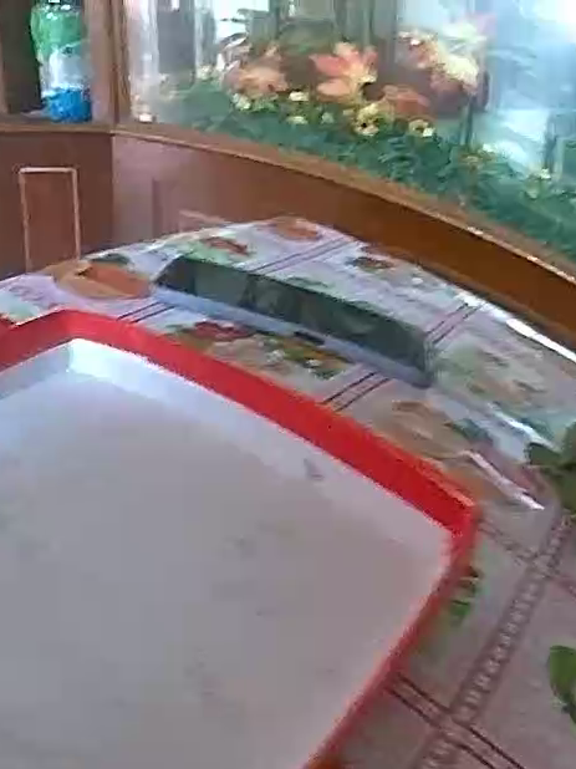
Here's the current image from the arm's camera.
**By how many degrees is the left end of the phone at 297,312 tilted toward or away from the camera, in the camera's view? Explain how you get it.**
Ends: left 156,273; right 434,365
Axis, right to left (right, down, forward): [-0.95, -0.29, 0.11]
Result: 7° away

